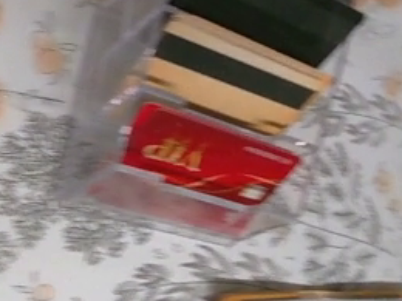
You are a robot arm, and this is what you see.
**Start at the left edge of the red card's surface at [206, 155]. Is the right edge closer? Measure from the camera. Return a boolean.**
False

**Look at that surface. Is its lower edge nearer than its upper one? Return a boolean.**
False

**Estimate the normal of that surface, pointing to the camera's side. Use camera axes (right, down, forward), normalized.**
(0.31, 0.67, -0.68)

